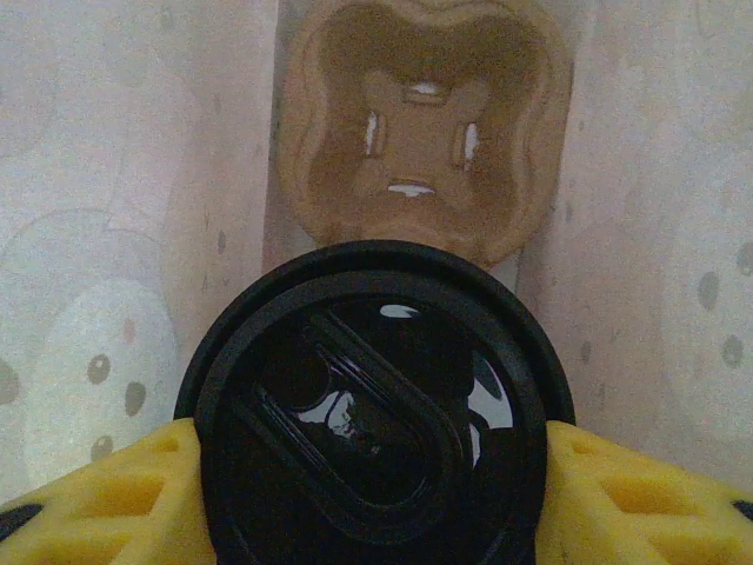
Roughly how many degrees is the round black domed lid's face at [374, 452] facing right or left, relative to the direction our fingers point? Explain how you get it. Normal (right, down, forward): [-0.08, -0.17, -0.98]
Fingers: [0.01, -0.44, 0.90]
Result: 5° left
